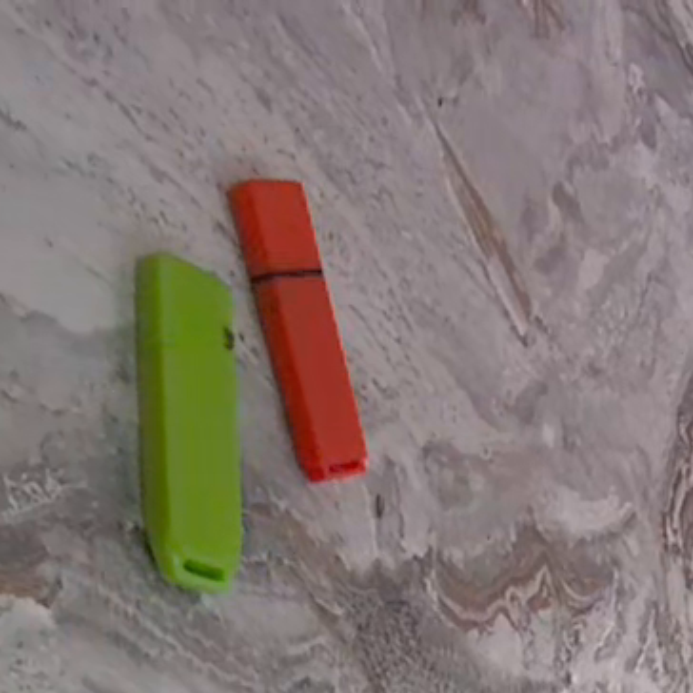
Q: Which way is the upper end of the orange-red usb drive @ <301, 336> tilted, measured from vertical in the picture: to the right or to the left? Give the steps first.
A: Ends: upper <261, 178>; lower <337, 478>
Result: To the left
